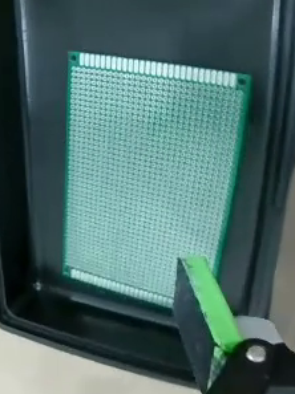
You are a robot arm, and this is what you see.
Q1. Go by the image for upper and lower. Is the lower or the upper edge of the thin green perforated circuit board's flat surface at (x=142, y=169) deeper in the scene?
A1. the lower edge

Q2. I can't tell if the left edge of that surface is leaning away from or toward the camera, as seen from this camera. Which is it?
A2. away from the camera

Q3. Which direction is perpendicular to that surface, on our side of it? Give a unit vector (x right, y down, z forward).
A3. [-0.32, 0.41, -0.85]

